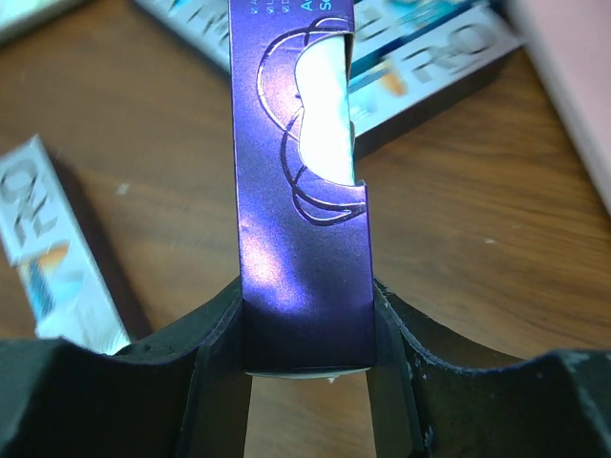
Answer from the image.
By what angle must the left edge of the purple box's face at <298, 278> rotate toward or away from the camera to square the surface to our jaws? Turn it 1 degree toward the camera.
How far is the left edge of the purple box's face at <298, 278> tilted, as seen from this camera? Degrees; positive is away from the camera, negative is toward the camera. 4
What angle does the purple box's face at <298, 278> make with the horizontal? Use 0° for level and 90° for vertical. 12 degrees.
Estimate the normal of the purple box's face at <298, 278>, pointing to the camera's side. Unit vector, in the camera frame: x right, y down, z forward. (-0.04, -0.16, -0.99)
